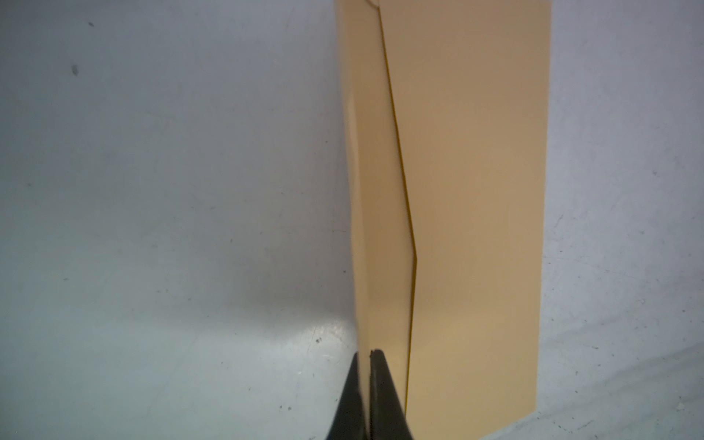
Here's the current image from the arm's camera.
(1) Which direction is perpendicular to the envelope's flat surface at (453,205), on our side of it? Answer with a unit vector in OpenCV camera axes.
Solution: x=0.19, y=0.16, z=-0.97
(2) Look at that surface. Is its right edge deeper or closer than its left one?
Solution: deeper
